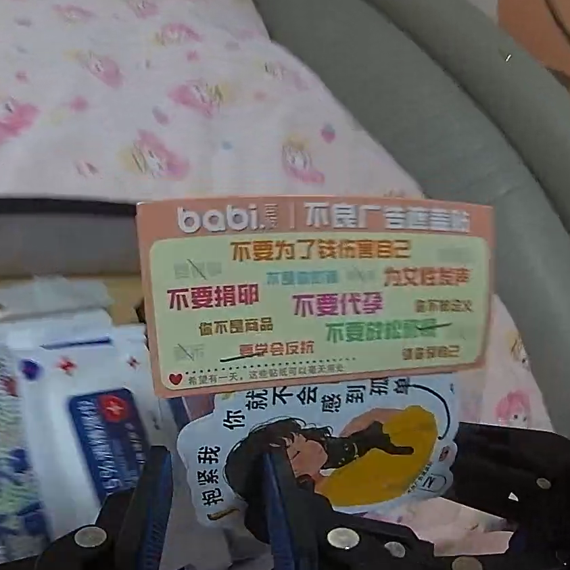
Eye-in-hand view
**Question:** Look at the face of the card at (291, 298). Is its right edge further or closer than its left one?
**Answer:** further

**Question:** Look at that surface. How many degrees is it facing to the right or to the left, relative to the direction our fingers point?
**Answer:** to the right by 8°

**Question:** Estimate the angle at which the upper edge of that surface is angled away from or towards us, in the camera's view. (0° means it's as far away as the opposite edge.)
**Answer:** towards us by 8°

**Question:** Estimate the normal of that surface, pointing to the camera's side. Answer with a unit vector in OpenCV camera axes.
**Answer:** x=0.32, y=0.09, z=-0.94

